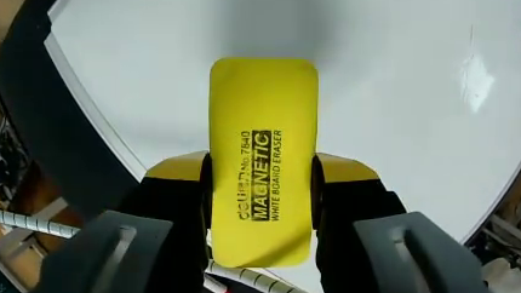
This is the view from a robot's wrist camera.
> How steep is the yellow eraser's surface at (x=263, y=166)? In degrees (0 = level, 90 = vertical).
9 deg
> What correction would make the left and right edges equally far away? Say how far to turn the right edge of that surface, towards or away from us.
turn it 2 deg towards us
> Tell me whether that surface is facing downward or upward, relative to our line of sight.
down
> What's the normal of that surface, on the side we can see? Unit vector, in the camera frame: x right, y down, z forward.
(0.01, 0.19, -0.98)
